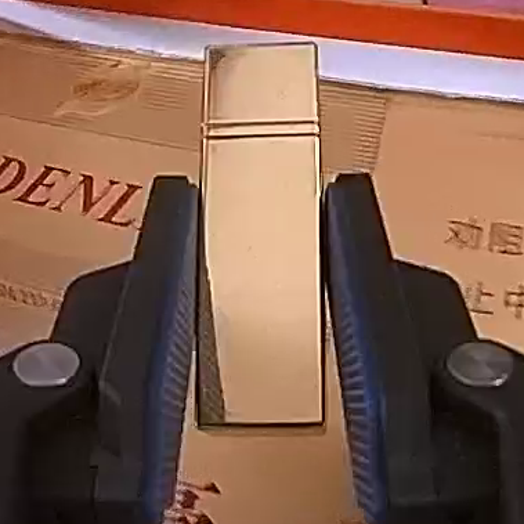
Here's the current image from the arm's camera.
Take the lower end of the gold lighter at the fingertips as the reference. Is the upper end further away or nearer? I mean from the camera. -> further away
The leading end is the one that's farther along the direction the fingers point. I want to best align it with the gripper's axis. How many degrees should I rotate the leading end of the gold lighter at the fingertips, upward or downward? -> turn it down by 44 degrees
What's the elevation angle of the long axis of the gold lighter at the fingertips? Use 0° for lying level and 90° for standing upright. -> 8 degrees
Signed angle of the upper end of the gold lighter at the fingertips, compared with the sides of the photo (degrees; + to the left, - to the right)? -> -1
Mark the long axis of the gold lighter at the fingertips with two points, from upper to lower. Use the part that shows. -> (268, 43) and (259, 427)
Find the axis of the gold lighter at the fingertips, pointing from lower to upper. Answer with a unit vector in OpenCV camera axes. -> (0.02, -0.98, 0.21)
